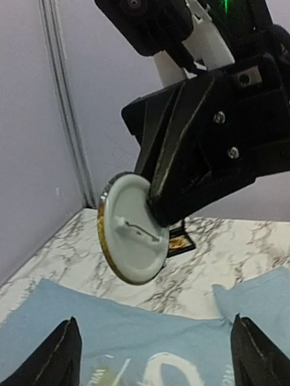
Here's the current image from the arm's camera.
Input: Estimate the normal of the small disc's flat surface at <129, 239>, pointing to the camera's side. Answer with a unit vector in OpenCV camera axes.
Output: [0.78, -0.18, -0.60]
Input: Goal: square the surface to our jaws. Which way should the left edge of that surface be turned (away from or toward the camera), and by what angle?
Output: turn it 54 degrees away from the camera
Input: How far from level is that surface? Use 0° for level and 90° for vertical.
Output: 73 degrees
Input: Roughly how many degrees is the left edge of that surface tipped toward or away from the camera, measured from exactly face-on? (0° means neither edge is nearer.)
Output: 49 degrees toward
